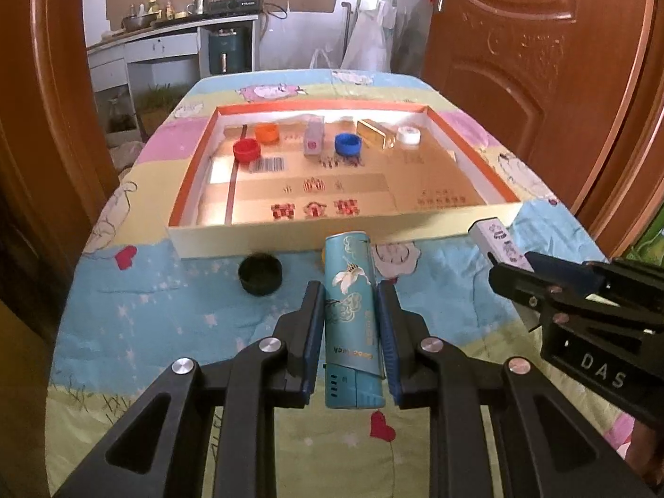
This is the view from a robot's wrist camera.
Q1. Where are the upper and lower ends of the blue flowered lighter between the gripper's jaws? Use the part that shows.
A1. 349,232 and 353,409

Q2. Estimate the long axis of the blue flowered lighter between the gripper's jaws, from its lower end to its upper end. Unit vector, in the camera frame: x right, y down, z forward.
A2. [0.02, -0.83, 0.55]

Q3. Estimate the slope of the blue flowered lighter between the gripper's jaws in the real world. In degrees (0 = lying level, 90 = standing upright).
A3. 8°

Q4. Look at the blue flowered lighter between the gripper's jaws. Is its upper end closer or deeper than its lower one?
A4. deeper

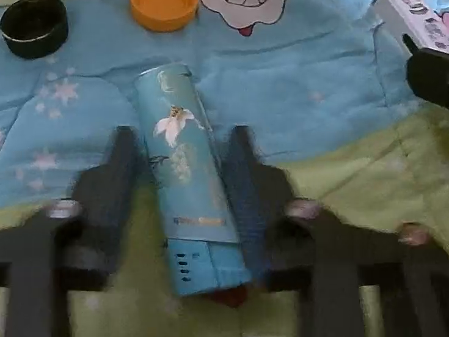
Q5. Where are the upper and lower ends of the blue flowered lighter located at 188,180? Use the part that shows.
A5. 164,64 and 213,293

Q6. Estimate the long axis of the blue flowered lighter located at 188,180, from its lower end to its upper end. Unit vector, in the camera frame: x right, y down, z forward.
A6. [-0.24, -0.90, 0.37]

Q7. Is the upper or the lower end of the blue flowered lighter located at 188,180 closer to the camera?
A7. the lower end

